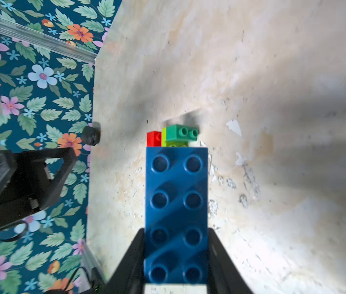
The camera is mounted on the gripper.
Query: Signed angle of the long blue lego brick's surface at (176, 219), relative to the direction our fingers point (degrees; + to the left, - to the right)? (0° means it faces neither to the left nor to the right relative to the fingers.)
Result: 0
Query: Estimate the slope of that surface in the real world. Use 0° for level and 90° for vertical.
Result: 52°
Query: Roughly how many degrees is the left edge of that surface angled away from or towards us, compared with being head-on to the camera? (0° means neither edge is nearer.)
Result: 1° towards us
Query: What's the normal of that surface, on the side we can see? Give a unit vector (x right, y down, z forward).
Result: x=0.00, y=-0.08, z=-1.00
